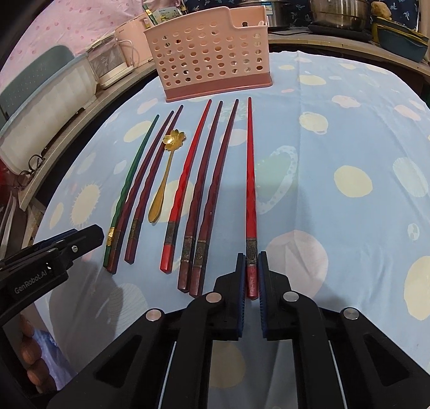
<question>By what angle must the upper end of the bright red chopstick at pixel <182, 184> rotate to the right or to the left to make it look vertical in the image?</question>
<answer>turn it 15 degrees left</answer>
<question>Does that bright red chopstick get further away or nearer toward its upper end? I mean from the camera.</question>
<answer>further away</answer>
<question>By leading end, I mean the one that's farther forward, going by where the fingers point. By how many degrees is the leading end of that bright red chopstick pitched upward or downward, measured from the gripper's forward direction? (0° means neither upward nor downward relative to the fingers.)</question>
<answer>44 degrees up</answer>
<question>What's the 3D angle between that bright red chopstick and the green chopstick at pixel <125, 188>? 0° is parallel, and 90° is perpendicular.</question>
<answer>5 degrees</answer>
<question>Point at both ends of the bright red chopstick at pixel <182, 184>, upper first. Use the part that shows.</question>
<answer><210, 99> and <164, 272></answer>
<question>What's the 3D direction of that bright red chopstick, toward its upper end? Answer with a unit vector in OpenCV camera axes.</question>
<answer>(0.10, -0.84, 0.54)</answer>
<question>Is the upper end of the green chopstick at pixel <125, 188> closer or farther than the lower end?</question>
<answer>farther</answer>
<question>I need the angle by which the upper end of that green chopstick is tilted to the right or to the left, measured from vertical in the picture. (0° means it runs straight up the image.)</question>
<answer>20 degrees right</answer>
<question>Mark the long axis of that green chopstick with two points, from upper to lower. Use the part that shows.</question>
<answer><159, 115> and <104, 267></answer>
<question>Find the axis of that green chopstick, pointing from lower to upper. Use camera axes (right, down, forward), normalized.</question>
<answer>(0.03, -0.82, 0.57)</answer>
